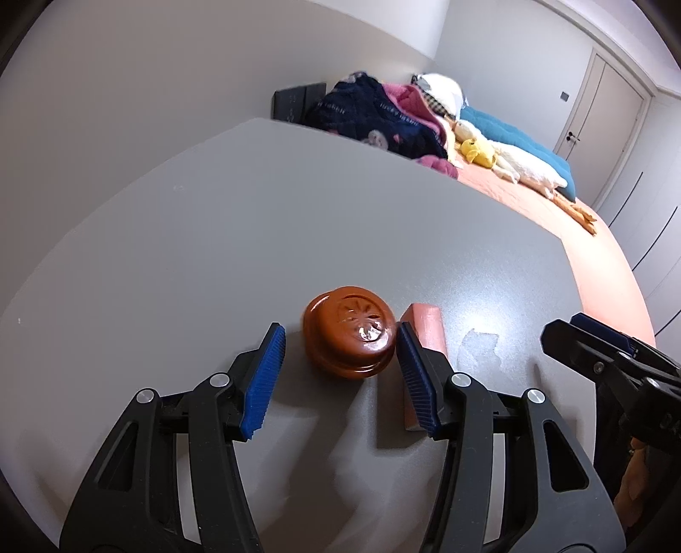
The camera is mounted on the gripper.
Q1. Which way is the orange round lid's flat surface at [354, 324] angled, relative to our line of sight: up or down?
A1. Up

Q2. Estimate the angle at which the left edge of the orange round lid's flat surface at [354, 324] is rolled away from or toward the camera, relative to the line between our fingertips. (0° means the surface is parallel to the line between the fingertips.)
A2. 20° toward the camera

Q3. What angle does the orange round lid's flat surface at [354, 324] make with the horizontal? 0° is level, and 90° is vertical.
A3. 12°

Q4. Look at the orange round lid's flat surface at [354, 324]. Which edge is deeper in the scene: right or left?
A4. The right edge

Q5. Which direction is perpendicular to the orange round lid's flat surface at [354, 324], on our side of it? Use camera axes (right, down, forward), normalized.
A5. [0.35, -0.54, -0.77]

